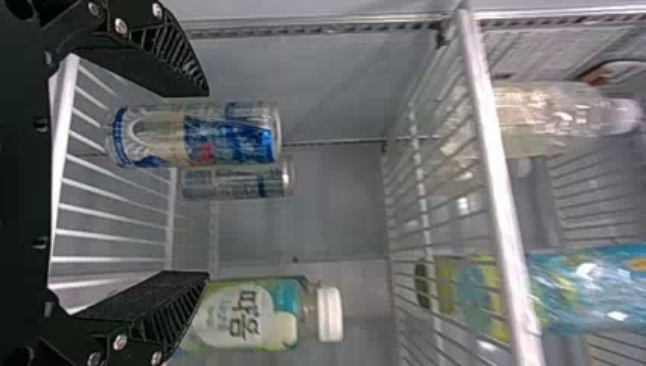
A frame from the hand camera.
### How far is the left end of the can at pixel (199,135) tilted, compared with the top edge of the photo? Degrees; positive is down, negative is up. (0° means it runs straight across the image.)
3

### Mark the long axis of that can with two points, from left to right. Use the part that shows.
(105,139) and (280,131)

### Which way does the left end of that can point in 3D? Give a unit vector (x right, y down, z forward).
x=-1.00, y=0.05, z=-0.04

